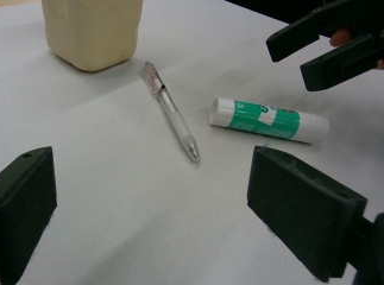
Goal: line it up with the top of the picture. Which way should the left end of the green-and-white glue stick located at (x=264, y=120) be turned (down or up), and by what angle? turn it down by 11 degrees
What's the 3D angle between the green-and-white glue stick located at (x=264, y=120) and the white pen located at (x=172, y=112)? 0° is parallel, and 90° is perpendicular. 66 degrees
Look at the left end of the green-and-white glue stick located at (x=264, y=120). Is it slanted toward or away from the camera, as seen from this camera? toward the camera
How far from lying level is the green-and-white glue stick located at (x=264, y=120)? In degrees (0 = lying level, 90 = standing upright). 0 degrees
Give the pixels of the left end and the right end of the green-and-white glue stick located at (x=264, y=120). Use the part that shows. (x=211, y=109) and (x=328, y=133)
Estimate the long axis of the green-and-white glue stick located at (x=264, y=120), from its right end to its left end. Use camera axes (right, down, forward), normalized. x=-0.96, y=-0.20, z=-0.20
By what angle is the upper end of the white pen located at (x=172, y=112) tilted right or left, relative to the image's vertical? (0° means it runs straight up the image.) left by 30 degrees
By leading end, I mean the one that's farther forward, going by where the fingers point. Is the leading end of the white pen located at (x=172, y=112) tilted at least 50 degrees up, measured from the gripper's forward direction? no
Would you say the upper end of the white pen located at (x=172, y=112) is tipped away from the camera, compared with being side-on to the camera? yes
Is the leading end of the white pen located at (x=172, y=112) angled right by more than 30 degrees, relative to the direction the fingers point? no
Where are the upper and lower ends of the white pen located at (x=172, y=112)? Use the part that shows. (x=144, y=63) and (x=199, y=161)
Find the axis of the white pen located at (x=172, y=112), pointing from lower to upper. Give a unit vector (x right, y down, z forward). x=-0.39, y=-0.70, z=0.60
